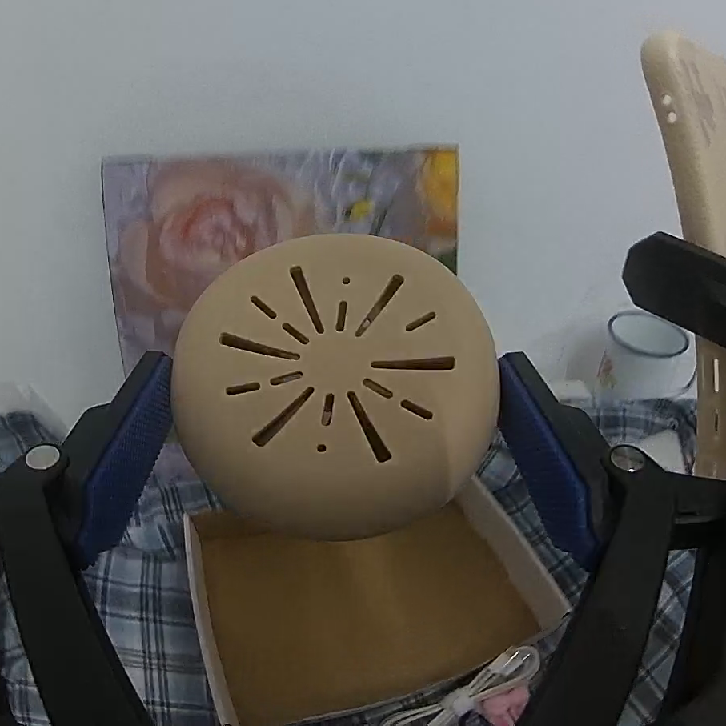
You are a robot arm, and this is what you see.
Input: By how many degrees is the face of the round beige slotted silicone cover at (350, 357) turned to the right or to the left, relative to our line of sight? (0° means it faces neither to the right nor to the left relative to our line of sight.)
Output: Right by 1°.
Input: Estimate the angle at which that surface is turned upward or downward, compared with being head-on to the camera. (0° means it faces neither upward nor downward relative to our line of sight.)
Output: Up by 25°.
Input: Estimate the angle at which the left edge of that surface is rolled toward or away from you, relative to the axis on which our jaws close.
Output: Away by 1°.
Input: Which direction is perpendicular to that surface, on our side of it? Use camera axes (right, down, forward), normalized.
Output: (0.04, -0.41, -0.91)
